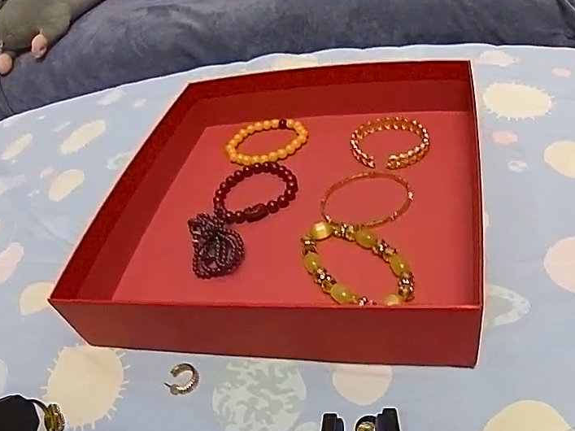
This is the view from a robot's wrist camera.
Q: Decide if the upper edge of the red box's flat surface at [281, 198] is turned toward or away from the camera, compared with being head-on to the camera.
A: Away from the camera
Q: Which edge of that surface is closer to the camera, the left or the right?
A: The right edge
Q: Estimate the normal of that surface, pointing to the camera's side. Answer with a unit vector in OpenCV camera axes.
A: (-0.24, -0.72, -0.65)
